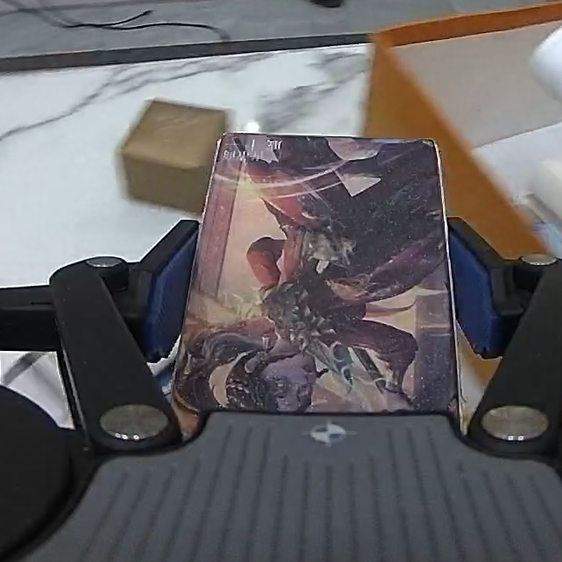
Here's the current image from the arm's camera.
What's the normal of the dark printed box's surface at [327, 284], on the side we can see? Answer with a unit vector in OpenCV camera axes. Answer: x=-0.08, y=-0.46, z=-0.88
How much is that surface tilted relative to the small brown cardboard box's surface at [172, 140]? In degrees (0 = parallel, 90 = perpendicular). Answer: 8 degrees
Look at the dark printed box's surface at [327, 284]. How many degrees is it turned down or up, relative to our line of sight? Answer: 27 degrees up
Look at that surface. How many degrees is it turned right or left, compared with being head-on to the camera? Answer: 1 degree left
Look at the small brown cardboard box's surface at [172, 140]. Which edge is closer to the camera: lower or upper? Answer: lower
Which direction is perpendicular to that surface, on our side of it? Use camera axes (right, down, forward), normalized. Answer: x=-0.02, y=-0.57, z=-0.82
